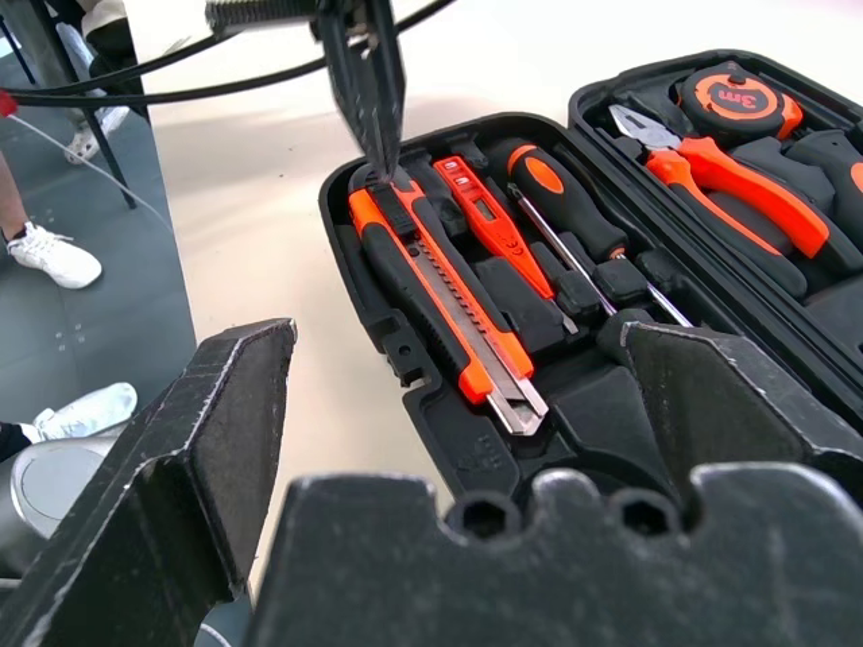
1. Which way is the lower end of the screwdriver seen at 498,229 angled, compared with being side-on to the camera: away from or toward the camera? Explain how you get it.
Ends: lower 551,301; upper 443,156
Axis, upper to lower (right, down, forward): (0.42, 0.74, -0.52)
Result: toward the camera
